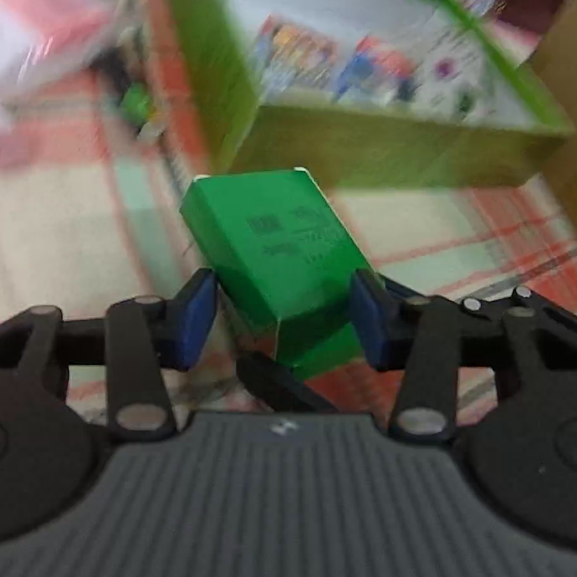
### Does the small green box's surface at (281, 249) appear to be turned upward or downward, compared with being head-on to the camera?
upward

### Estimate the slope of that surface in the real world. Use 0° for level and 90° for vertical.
2 deg

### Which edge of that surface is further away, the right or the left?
the right edge

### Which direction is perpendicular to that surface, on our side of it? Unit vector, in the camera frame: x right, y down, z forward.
(0.35, -0.48, -0.81)

